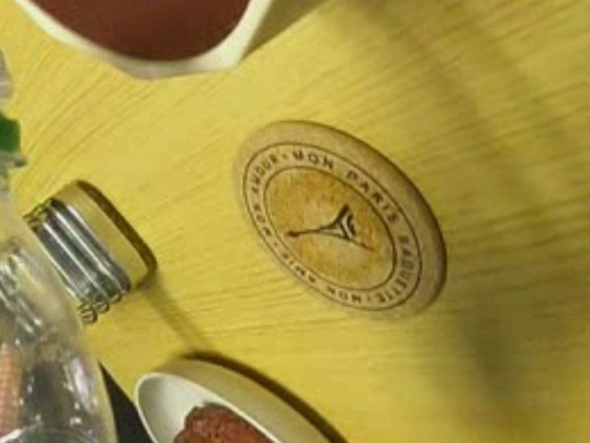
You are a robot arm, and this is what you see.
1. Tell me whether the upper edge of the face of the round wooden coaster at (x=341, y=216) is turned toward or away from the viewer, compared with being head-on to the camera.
toward
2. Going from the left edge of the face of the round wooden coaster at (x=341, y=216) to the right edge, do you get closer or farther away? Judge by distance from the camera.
closer
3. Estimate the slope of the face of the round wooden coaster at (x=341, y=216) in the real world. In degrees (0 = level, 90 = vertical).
2°
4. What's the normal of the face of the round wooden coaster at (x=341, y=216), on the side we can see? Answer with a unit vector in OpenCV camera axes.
(-0.60, 0.54, -0.59)
